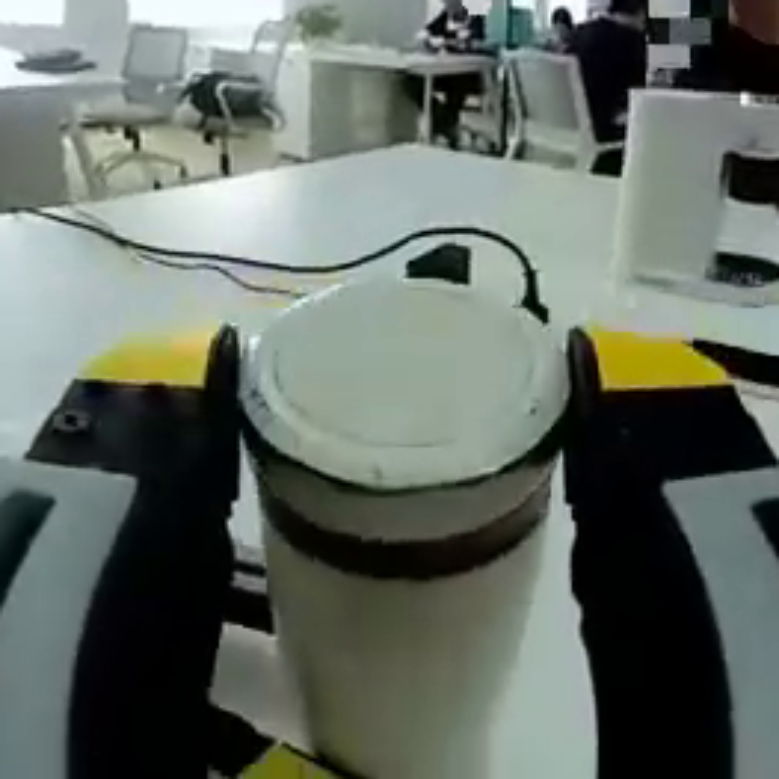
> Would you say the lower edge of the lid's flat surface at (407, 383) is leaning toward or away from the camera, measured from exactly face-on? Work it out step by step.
Normal (right, down, forward): [0.04, -0.65, -0.76]
Result: toward
